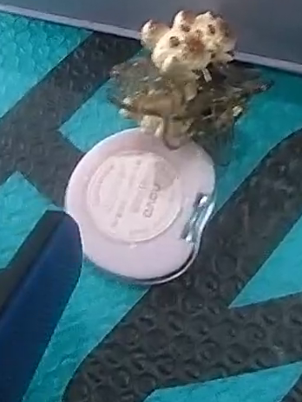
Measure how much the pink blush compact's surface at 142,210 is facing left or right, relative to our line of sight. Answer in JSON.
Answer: {"direction": "left", "degrees": 12}
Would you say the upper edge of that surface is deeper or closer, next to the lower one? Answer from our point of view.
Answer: deeper
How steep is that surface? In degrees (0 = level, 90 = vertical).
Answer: 2°
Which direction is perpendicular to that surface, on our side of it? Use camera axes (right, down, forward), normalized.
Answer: x=-0.18, y=-0.33, z=-0.93
